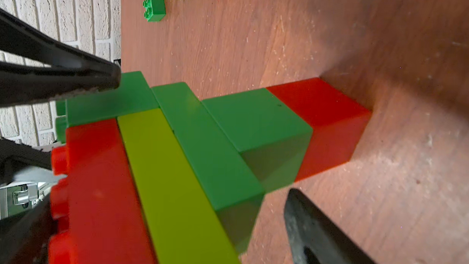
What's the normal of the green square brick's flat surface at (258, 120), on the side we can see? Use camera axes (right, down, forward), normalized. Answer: x=0.18, y=-0.77, z=-0.61
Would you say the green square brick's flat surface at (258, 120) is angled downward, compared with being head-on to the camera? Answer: no
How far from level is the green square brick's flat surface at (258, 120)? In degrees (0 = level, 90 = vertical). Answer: 89°
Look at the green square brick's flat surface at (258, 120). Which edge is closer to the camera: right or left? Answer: the left edge
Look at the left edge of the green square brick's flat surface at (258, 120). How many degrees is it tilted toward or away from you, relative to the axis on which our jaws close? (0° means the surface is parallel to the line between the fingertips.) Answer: toward me by 3°
